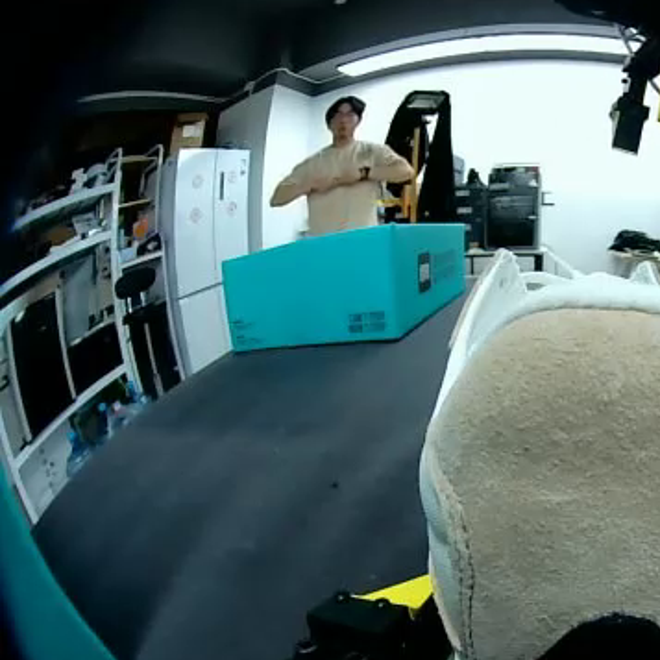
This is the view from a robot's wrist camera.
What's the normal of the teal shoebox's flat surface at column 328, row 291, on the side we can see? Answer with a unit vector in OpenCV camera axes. (-0.52, 0.27, -0.81)
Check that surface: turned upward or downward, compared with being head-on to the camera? downward
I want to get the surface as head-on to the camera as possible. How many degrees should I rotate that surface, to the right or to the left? turn it 33 degrees to the right
